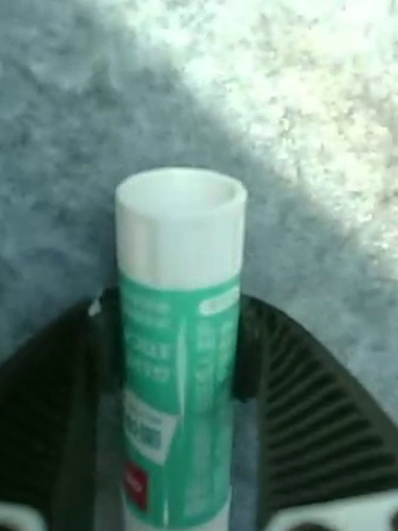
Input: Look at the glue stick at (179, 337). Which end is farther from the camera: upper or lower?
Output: The lower end
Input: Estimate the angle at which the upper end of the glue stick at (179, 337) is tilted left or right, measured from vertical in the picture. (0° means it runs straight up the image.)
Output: Right by 1°
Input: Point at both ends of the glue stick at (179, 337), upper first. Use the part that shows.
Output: (182, 169) and (175, 530)
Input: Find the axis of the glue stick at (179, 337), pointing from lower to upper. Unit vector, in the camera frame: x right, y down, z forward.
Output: x=0.02, y=-0.91, z=-0.42
